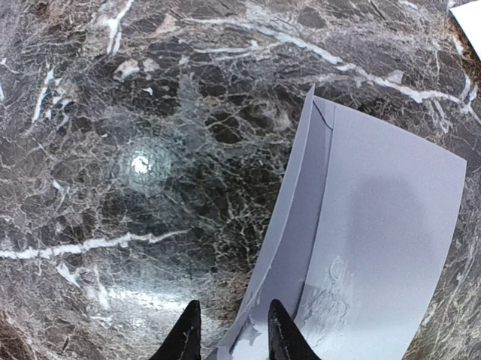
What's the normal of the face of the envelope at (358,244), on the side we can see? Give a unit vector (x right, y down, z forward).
x=-0.03, y=-0.05, z=-1.00
